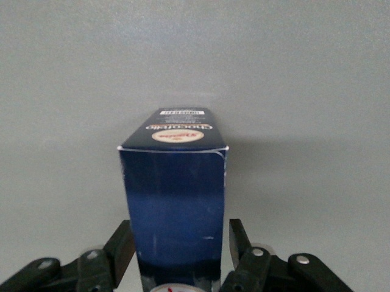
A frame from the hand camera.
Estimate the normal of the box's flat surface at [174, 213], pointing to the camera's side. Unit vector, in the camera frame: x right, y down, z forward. x=-0.02, y=0.34, z=-0.94
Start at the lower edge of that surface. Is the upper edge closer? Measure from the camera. Yep.
